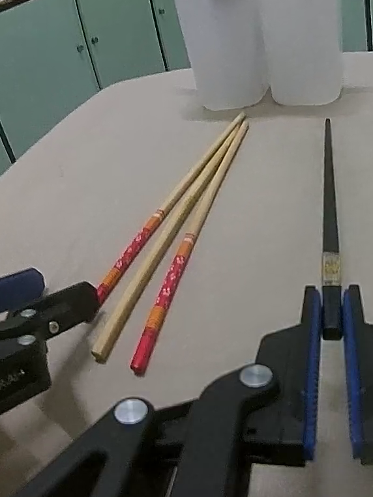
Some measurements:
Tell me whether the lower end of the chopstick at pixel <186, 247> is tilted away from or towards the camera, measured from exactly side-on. towards the camera
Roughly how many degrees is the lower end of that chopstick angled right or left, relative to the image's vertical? 24° left
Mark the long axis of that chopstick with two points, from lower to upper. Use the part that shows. <135, 374> and <246, 123>
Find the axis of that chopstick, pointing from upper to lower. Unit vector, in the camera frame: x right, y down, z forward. [-0.31, 0.68, -0.66]
